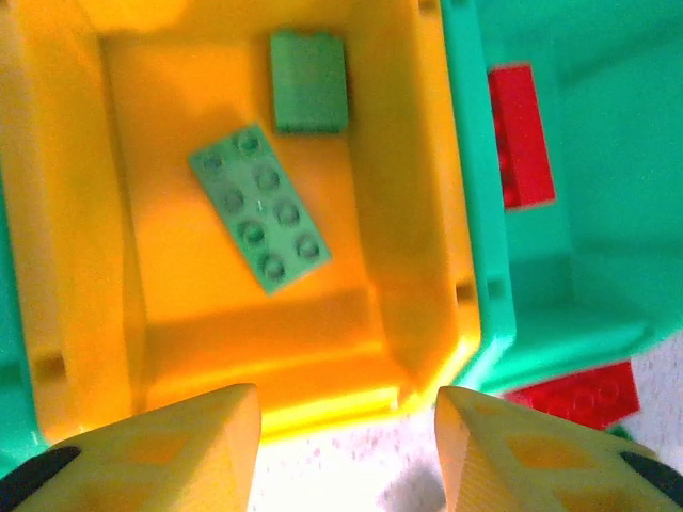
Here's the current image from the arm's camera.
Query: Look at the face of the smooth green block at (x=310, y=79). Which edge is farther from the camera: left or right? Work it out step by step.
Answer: Normal (right, down, forward): [0.21, 0.02, -0.98]
Result: Right
